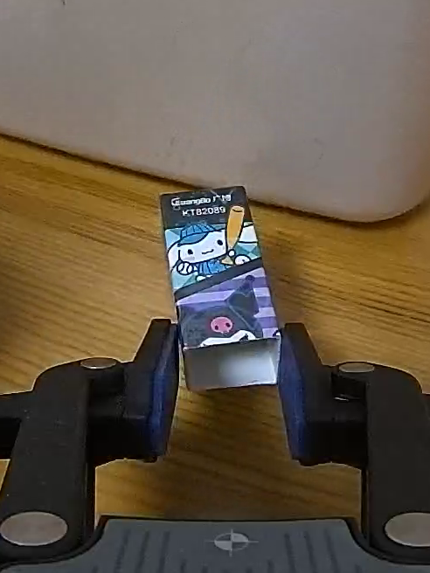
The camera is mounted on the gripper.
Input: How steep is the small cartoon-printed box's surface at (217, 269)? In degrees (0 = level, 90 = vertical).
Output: 5 degrees
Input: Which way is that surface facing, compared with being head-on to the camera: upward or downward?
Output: up
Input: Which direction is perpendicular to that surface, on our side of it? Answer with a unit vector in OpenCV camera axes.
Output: (-0.08, -0.58, -0.81)
